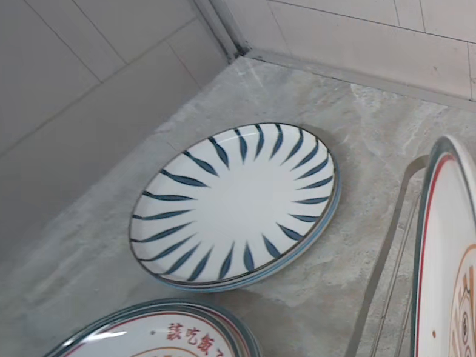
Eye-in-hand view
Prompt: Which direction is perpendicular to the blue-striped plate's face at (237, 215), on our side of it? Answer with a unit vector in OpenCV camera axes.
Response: x=-0.44, y=-0.62, z=-0.65

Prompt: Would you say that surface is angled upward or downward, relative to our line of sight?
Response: Up.

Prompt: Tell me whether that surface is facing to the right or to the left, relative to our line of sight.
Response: Left.

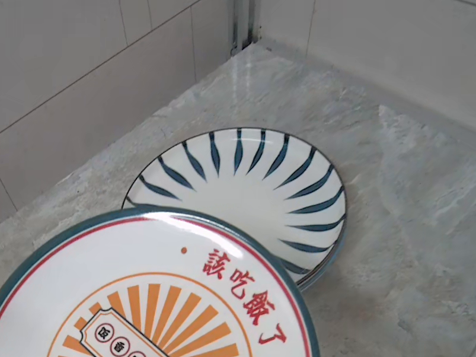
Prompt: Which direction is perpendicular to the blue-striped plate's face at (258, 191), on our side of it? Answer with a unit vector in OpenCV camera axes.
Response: x=-0.03, y=-0.76, z=-0.65

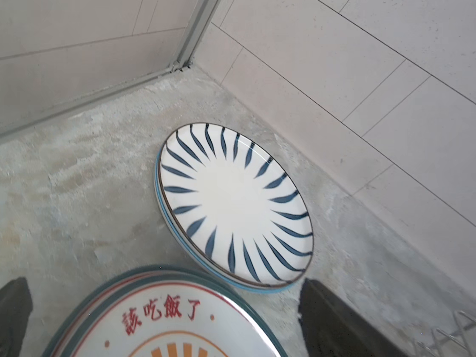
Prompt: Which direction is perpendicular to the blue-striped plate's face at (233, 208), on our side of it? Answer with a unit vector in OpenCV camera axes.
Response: x=0.54, y=-0.58, z=-0.61

